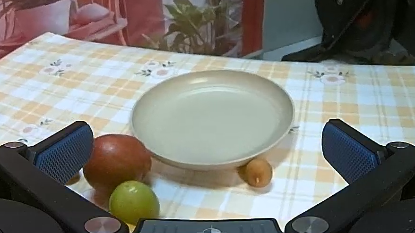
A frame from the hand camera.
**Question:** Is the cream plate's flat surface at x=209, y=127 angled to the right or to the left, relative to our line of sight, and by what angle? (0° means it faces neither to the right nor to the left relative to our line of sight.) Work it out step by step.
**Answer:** Normal (right, down, forward): x=-0.07, y=-0.78, z=-0.62
Result: 6° to the left

